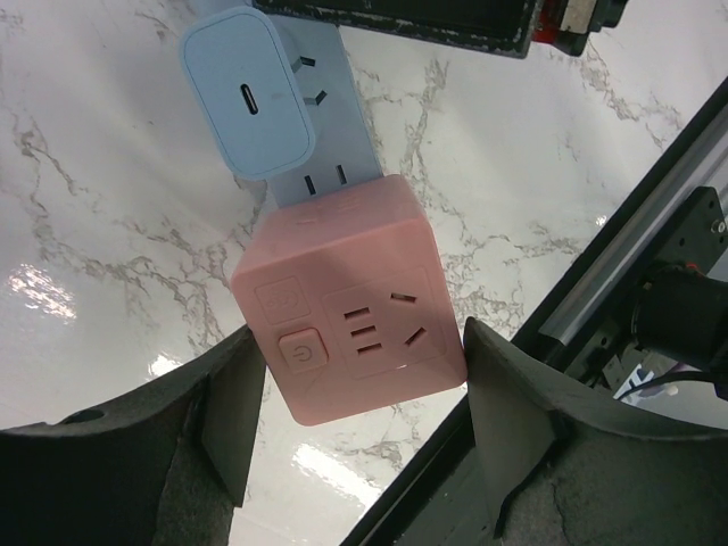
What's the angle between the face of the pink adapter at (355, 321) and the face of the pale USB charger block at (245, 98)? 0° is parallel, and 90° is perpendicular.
7 deg.
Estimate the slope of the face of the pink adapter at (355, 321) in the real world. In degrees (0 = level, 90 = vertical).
21 deg.
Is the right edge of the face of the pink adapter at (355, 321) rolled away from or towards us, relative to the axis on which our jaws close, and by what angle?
6 deg away.
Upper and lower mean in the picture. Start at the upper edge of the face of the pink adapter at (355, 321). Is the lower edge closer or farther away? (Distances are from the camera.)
Farther away.
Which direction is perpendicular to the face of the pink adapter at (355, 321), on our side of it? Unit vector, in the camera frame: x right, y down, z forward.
x=0.08, y=0.33, z=-0.94
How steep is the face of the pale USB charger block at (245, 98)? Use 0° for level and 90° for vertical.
15 deg.
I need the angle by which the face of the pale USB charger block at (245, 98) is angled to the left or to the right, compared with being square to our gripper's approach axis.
14 deg right.
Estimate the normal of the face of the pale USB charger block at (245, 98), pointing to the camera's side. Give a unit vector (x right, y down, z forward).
x=0.20, y=0.35, z=-0.92
